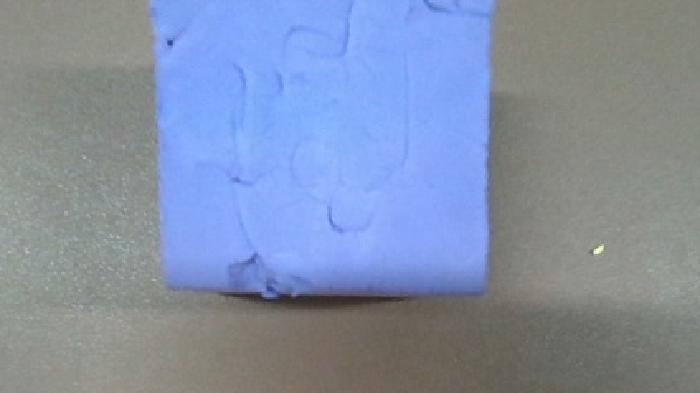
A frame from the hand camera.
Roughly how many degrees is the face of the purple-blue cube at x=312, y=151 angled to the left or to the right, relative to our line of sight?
0 degrees
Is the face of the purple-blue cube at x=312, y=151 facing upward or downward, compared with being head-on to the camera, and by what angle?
upward by 12 degrees
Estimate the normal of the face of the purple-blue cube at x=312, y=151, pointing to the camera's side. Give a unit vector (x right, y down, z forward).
[0.05, -0.15, -0.99]
